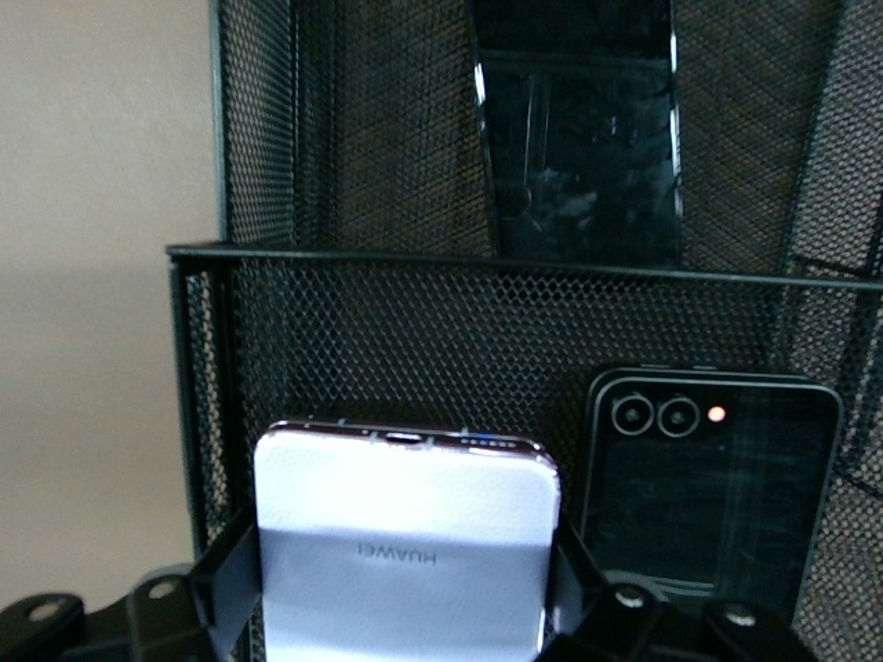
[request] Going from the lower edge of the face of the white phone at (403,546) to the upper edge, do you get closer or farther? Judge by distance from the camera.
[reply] closer
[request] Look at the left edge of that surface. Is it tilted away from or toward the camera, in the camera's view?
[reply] away
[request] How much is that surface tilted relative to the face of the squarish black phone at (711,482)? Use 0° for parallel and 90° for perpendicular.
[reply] 4 degrees
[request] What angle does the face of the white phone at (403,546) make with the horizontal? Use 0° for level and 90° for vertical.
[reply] 5 degrees
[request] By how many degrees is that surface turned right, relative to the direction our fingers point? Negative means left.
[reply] -6
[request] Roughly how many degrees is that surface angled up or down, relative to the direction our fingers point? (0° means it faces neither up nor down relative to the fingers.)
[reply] down by 5 degrees
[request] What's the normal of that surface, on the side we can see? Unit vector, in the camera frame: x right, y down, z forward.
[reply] [-0.09, 0.19, -0.98]
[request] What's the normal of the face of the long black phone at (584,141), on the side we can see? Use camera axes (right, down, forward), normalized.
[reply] [-0.05, 0.22, -0.98]
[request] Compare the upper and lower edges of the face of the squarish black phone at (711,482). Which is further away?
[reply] lower
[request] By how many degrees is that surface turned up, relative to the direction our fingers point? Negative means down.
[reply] -6
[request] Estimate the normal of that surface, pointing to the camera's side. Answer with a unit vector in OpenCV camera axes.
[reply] [-0.04, 0.22, -0.97]
